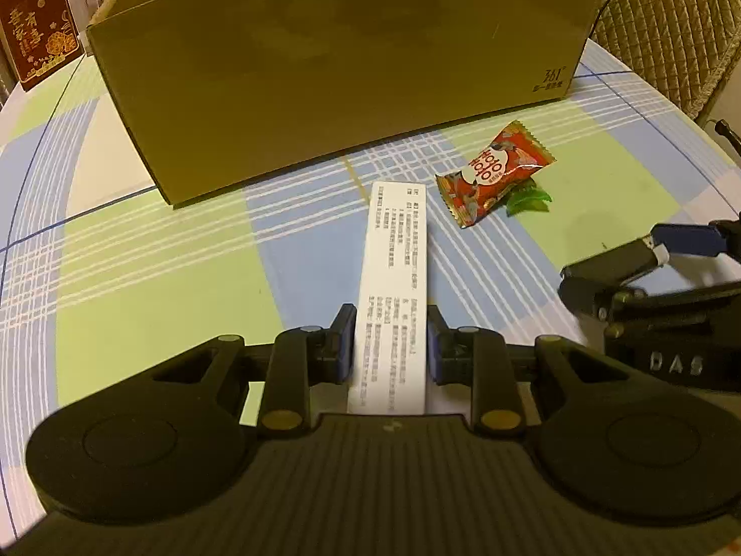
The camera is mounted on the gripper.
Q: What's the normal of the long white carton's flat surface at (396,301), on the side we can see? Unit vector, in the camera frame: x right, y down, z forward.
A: (0.00, -0.48, -0.88)
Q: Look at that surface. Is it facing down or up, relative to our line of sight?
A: Up
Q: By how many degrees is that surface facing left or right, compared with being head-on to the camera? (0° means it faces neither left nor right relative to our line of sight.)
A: Right by 4°
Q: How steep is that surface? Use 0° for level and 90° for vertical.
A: 1°
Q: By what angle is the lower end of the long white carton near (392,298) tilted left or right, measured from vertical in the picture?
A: Left by 2°
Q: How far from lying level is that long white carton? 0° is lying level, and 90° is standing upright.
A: 0°
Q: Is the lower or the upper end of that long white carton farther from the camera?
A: The upper end
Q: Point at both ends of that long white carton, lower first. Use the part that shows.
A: (389,415) and (395,181)
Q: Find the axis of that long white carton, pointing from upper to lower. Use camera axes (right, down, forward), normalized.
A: (-0.06, 0.88, -0.47)
